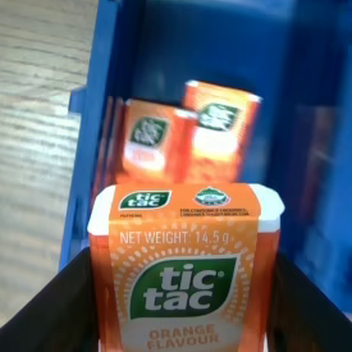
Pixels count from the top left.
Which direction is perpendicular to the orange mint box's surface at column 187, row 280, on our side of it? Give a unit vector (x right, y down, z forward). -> (0.05, 0.43, -0.90)
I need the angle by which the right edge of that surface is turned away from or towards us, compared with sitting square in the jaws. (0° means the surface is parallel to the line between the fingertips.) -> Away from us by 7 deg
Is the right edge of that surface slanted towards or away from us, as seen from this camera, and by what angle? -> Away from us by 6 deg
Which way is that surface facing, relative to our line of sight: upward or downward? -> Downward
